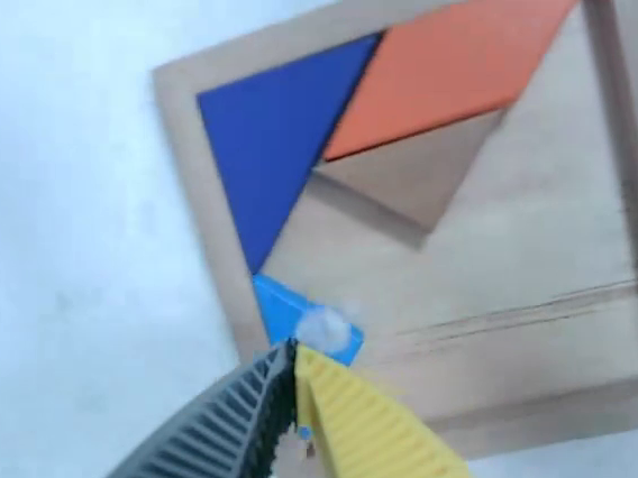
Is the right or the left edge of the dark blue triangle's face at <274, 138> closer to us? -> right
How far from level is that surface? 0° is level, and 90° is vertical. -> 0°
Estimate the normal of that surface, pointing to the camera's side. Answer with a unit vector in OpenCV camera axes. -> (-0.15, 0.08, -0.99)
